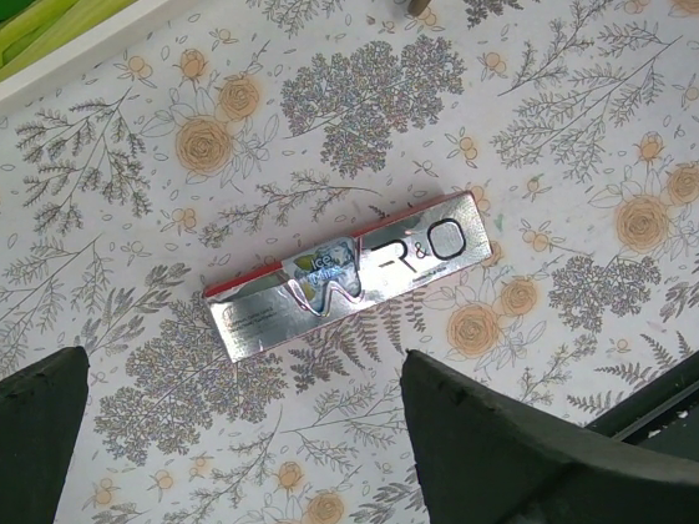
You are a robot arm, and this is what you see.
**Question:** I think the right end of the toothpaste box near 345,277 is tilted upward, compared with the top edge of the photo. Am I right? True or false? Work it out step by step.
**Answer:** Ends: right 482,219; left 218,330
Result: true

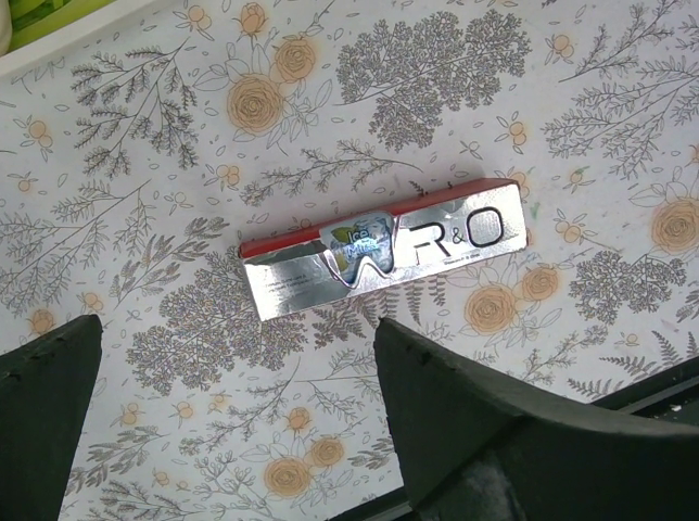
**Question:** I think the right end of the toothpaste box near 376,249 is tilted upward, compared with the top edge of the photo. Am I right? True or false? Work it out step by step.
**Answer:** Ends: right 524,204; left 249,288
Result: true

